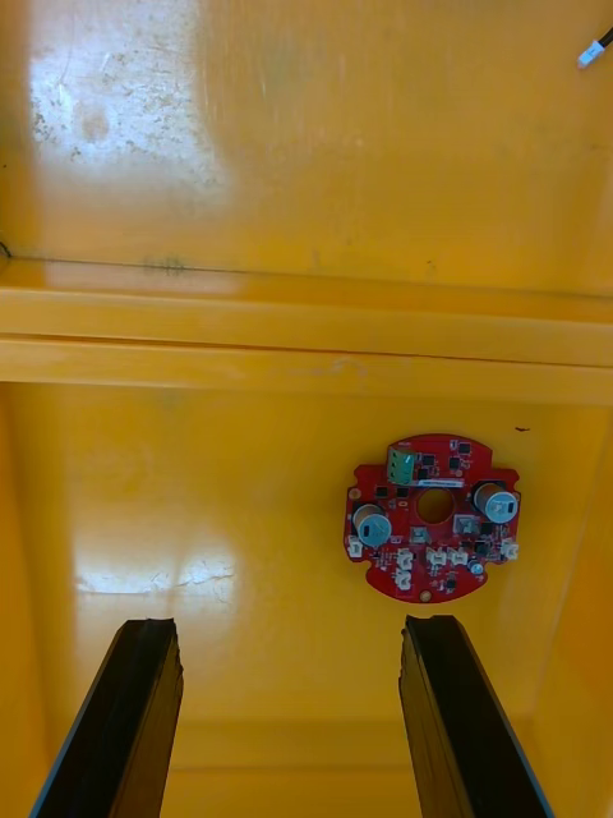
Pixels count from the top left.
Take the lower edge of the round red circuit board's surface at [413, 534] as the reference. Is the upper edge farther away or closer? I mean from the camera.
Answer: Closer
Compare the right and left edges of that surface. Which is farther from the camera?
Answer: The right edge
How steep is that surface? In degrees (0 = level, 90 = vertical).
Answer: 10°
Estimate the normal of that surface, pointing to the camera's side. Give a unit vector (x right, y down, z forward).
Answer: [0.09, 0.15, -0.99]
